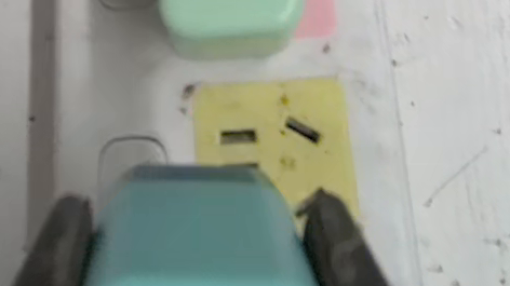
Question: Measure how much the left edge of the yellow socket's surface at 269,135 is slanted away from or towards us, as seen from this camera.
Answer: 1 deg away from us

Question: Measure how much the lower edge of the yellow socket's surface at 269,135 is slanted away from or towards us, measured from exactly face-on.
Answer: 2 deg away from us

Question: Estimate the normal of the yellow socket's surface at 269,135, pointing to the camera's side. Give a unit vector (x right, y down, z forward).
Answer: [-0.03, 0.04, -1.00]

